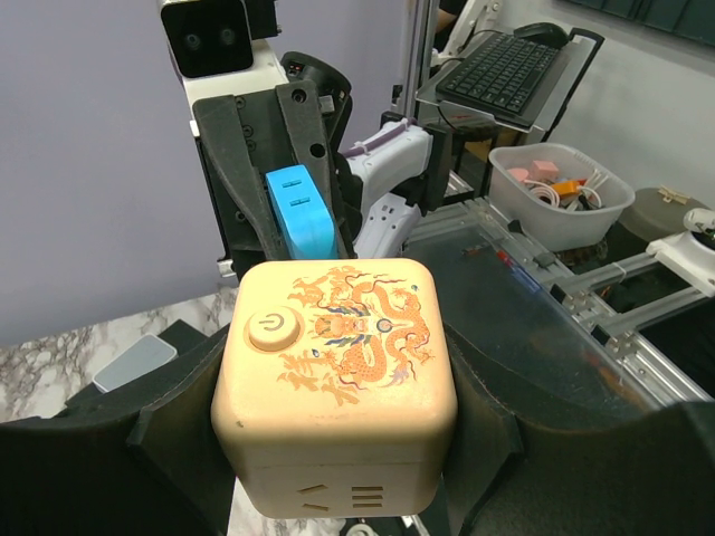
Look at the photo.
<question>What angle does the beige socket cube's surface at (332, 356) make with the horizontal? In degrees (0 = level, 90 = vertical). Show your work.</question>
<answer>Normal (right, down, forward): [-0.01, -0.72, -0.69]
Up: [0.04, -0.73, -0.68]
Result: 3°</answer>
